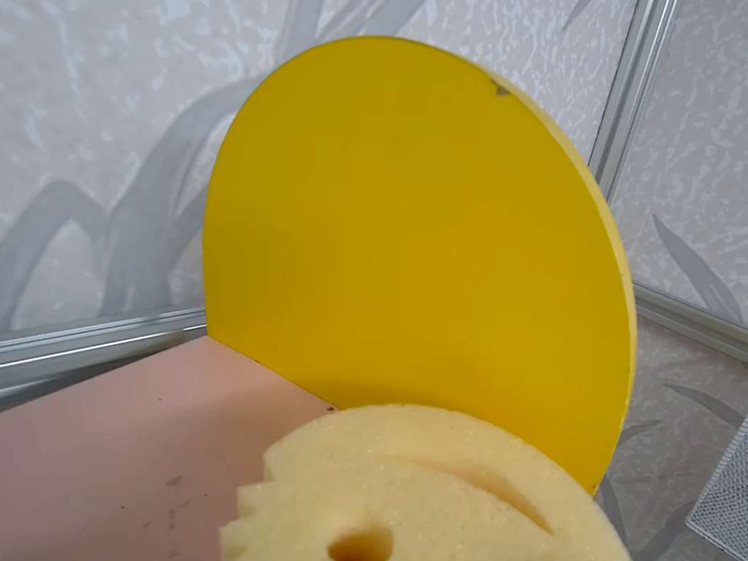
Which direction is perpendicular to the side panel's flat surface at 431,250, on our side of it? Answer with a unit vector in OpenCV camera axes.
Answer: (-0.58, 0.23, -0.78)
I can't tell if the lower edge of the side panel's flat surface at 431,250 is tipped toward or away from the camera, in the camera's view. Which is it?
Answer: Away from the camera
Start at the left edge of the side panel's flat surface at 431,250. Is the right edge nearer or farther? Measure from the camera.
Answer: Nearer
